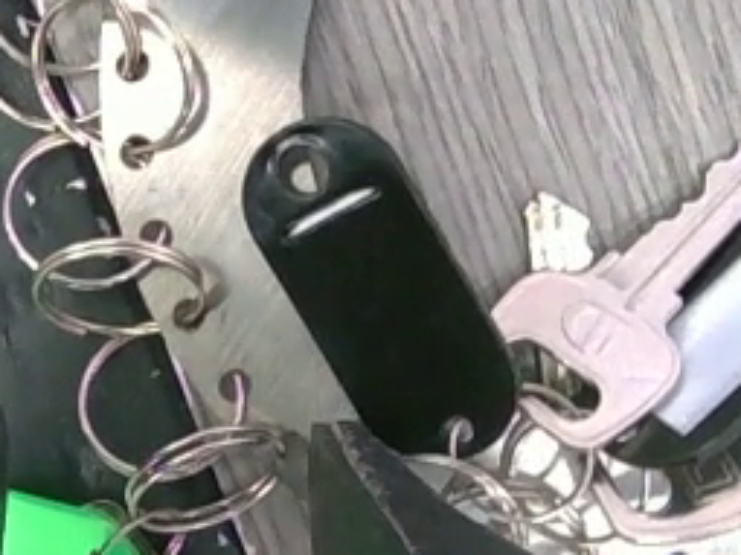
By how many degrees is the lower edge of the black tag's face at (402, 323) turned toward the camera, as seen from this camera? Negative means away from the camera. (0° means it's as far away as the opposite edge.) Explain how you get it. Normal (right, down, forward): x=0.04, y=0.23, z=-0.97
Result: -16
